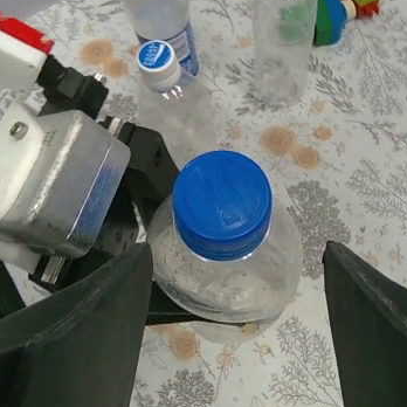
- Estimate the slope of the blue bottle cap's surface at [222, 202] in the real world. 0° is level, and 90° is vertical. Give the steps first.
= Normal (right, down, forward): (-0.04, -0.30, -0.95)
Up: (-0.12, -0.38, -0.92)
Result: 7°
